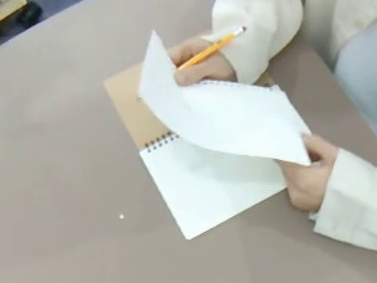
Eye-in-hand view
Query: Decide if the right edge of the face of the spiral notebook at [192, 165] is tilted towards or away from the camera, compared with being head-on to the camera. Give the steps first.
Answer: Normal (right, down, forward): x=-0.14, y=-0.48, z=-0.87
Result: Towards.
